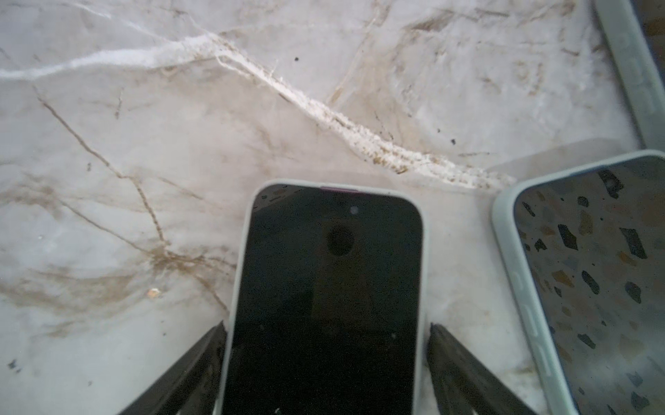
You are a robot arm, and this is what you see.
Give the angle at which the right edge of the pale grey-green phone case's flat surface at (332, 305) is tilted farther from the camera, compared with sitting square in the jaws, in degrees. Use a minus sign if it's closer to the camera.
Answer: -1
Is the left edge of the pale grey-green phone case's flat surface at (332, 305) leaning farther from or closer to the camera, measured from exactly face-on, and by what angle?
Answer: 1 degree closer to the camera
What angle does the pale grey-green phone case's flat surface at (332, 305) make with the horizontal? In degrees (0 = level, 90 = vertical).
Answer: 1 degree
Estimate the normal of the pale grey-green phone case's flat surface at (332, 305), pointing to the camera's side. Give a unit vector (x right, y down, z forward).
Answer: [0.01, -0.12, -0.99]
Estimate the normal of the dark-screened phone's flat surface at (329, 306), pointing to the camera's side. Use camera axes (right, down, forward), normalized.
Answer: [0.01, -0.12, -0.99]
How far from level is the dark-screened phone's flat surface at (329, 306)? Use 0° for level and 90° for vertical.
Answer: 1 degree
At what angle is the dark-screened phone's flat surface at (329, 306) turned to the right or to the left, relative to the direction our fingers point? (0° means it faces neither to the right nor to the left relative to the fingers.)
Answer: 1 degree to the left
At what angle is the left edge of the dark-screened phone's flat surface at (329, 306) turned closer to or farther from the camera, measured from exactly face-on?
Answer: 0 degrees
